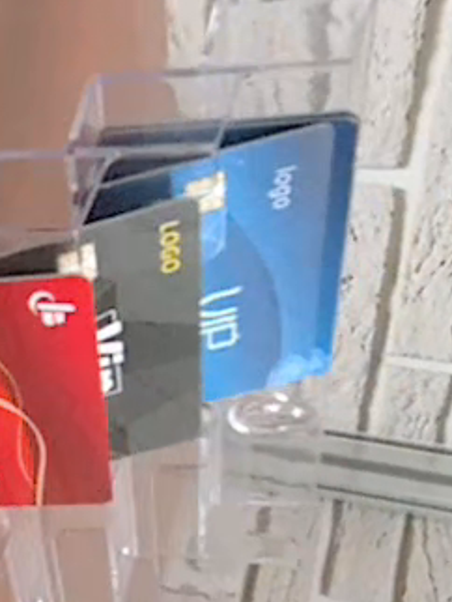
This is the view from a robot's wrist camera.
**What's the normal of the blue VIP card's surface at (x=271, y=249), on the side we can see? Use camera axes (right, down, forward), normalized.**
x=0.32, y=0.73, z=-0.61

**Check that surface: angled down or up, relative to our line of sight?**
Down

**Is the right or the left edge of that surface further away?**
Right

